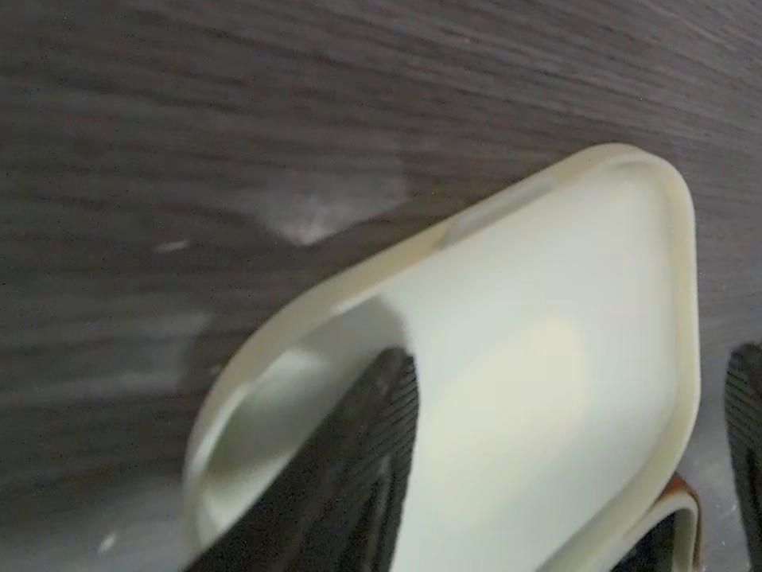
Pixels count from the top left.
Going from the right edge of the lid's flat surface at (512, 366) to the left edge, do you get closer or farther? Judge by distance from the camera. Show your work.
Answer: Normal (right, down, forward): (0.34, 0.54, -0.77)
Result: Closer.
